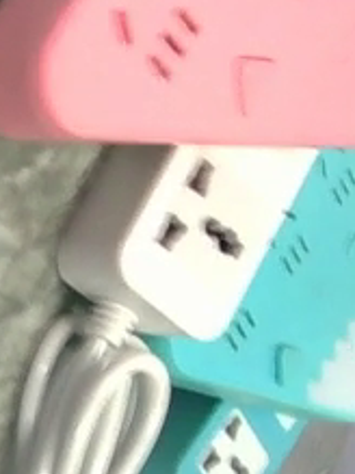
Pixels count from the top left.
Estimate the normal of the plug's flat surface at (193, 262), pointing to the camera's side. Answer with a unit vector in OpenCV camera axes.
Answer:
x=0.68, y=0.04, z=-0.73
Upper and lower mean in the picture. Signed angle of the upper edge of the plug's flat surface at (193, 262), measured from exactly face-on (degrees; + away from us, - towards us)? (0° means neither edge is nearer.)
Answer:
-5
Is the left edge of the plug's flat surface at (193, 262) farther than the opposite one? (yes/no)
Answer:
No.
